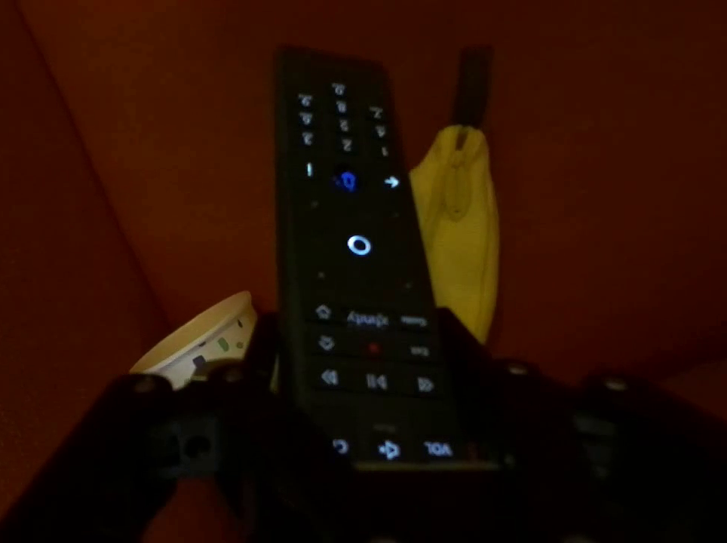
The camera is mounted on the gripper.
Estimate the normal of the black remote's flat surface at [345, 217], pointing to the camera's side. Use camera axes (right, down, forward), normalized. [0.33, -0.46, -0.83]
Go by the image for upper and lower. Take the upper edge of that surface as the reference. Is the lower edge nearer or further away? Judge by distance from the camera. Nearer.
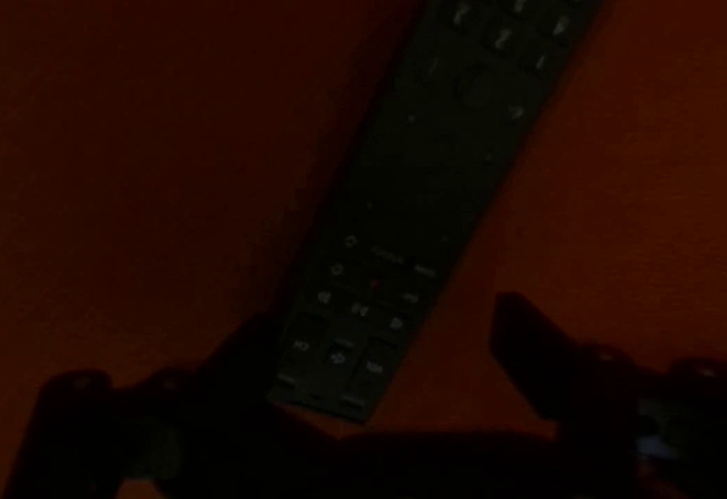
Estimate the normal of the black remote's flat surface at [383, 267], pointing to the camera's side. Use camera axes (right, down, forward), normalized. [0.27, 0.26, -0.93]
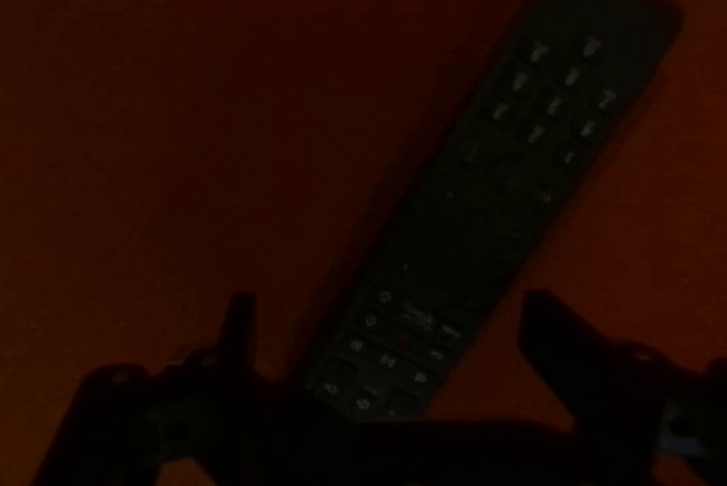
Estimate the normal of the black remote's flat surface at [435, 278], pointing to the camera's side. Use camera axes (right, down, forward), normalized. [0.14, 0.14, -0.98]
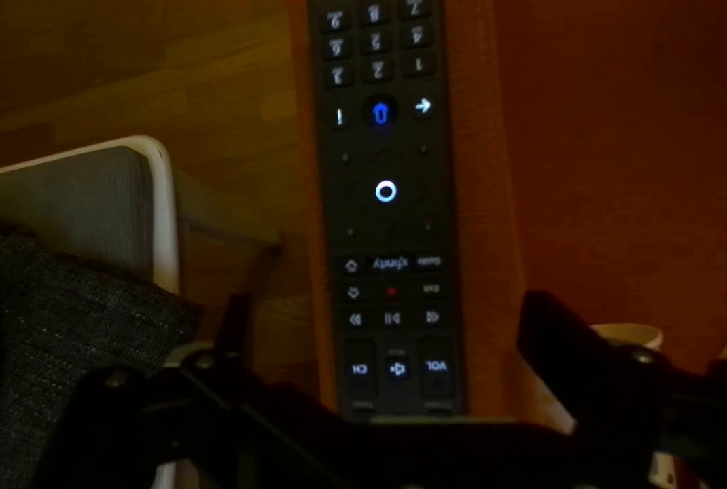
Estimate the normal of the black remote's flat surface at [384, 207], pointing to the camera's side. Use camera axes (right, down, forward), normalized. [-0.09, 0.01, -1.00]
